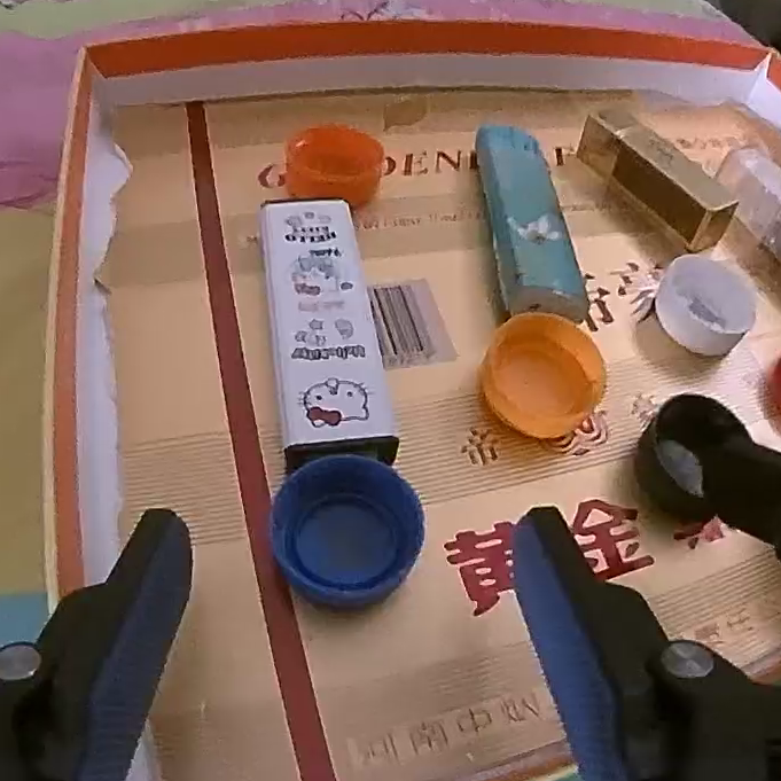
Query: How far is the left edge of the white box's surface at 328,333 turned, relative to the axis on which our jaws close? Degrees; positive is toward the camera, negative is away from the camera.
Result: 5
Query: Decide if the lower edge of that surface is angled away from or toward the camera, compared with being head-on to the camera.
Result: toward
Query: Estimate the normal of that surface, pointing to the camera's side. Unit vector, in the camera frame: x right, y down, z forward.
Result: x=0.14, y=-0.55, z=-0.82
